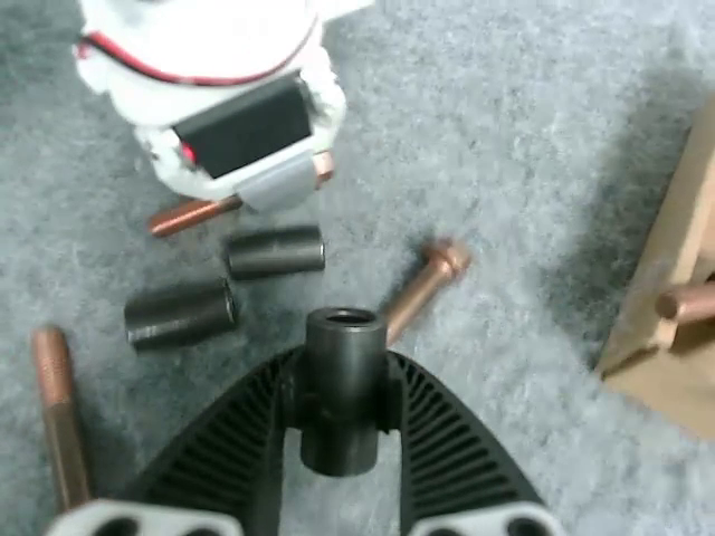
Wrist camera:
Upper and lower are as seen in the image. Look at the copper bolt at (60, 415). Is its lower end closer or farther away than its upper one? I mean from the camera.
closer
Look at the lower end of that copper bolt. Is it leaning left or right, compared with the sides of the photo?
right
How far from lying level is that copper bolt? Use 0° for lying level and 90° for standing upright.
7 deg
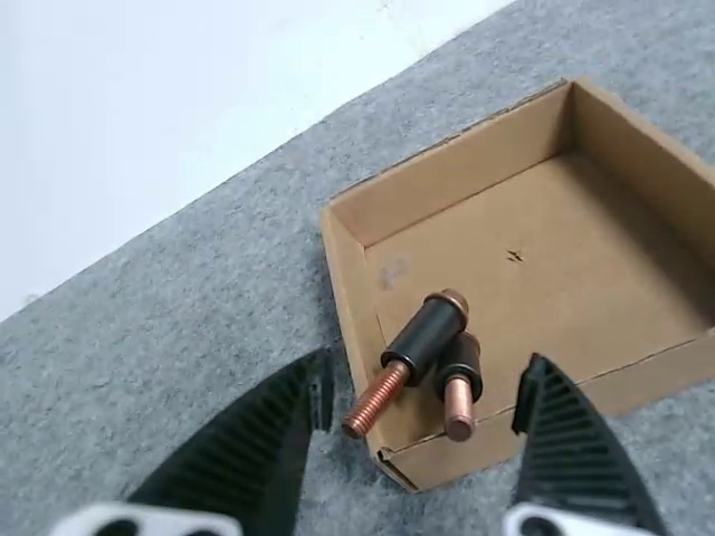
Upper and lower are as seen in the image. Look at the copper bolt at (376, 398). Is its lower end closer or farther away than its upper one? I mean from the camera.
closer
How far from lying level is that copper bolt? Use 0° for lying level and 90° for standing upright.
18 deg
